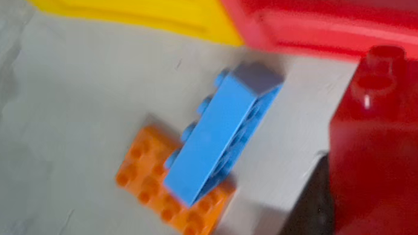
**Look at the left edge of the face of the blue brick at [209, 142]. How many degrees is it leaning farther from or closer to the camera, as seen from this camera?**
34 degrees farther

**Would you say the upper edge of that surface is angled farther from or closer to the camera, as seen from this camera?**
Closer

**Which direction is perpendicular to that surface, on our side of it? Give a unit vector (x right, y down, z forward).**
x=-0.54, y=0.26, z=-0.80

